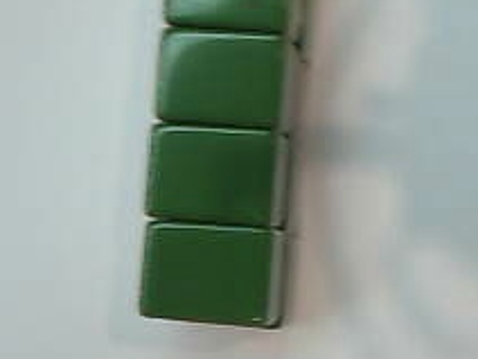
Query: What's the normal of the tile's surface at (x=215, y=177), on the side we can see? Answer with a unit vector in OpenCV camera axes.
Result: x=-0.24, y=-0.09, z=-0.97
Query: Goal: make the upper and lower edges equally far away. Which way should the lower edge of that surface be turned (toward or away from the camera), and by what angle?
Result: Turn it 5 degrees away from the camera.
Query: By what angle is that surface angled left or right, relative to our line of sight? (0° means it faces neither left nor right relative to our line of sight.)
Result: 15 degrees left.
